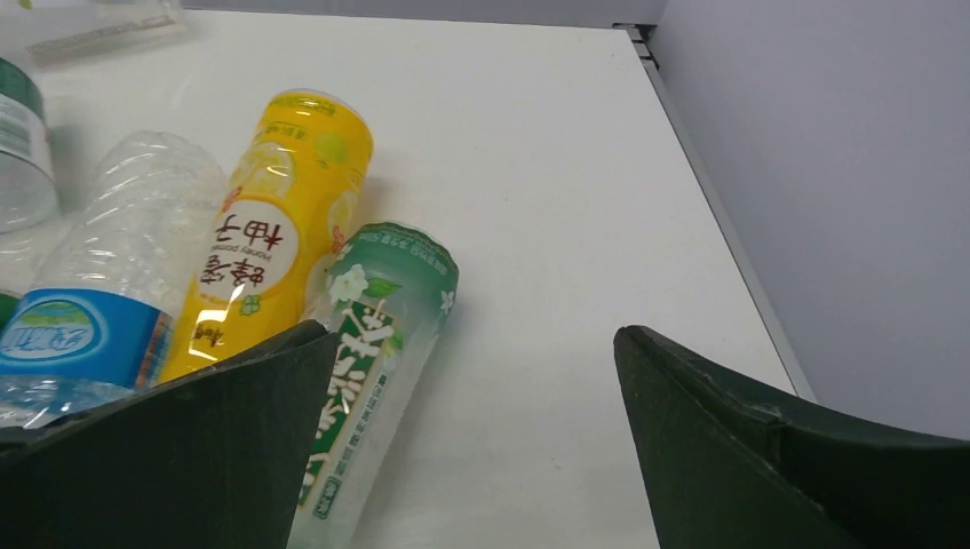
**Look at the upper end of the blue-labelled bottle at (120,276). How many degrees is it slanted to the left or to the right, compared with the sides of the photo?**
24 degrees to the right

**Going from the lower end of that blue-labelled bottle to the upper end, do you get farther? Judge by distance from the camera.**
yes

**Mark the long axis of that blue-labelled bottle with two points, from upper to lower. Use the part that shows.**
(181,139) and (49,432)

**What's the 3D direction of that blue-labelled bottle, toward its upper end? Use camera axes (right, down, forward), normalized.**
x=-0.15, y=-0.75, z=0.65

